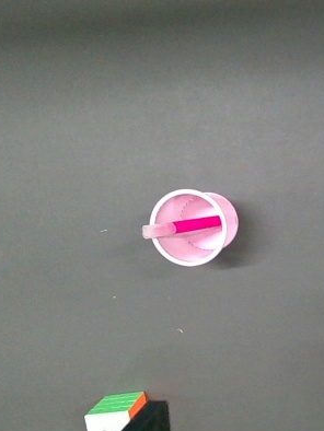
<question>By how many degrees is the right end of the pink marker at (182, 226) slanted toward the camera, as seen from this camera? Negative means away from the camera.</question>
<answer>-36</answer>
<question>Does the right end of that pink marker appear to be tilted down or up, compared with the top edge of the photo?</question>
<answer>Up</answer>
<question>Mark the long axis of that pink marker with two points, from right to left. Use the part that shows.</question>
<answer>(220, 220) and (142, 233)</answer>
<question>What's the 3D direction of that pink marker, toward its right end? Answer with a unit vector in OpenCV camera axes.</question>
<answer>(0.82, -0.14, 0.55)</answer>
